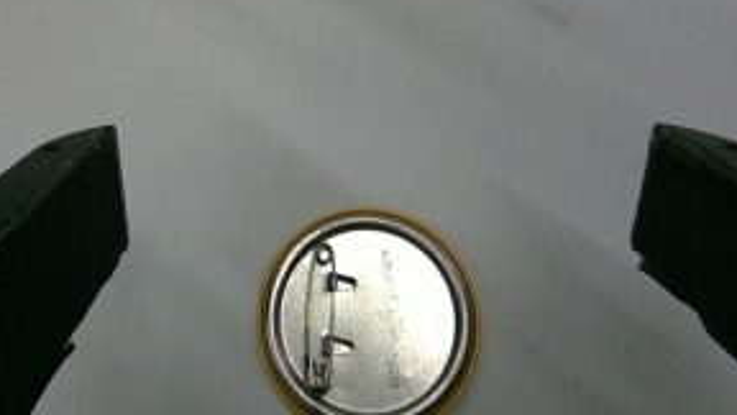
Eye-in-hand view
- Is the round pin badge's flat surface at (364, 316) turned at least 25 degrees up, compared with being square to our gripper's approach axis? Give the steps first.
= Normal (right, down, forward): (0.02, -0.28, -0.96)
Fingers: (-0.07, -0.47, 0.88)
Result: yes
